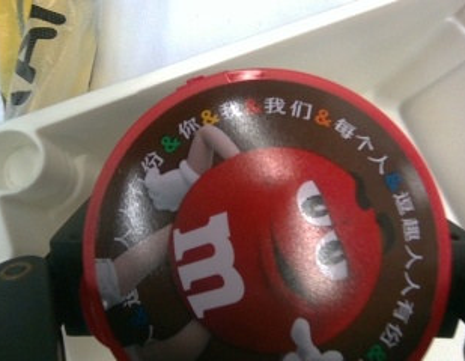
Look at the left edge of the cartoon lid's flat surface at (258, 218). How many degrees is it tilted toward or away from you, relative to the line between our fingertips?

0°

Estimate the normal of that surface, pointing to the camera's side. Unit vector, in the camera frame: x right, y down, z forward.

x=0.05, y=-0.09, z=-0.99

